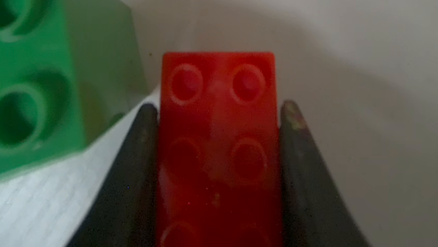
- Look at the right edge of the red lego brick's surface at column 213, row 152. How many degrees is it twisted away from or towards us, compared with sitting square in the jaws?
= 3 degrees towards
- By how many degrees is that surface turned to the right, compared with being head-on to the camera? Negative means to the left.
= -3
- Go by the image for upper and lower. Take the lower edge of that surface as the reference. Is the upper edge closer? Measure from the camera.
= yes
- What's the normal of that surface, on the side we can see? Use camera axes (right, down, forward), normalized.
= (-0.03, 0.13, -0.99)
